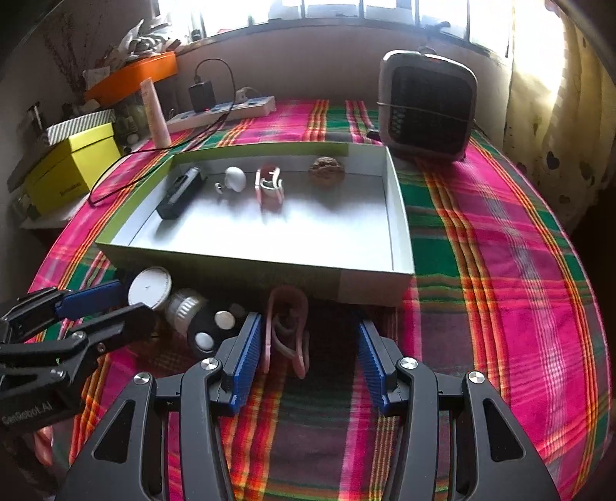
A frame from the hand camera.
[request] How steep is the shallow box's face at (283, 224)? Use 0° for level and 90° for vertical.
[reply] 1°
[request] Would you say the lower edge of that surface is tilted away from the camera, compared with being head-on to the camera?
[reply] no
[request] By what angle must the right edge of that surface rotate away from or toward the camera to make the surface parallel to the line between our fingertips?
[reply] turn it 4° away from the camera
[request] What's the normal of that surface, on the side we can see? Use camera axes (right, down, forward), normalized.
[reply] (-0.06, -0.63, -0.77)
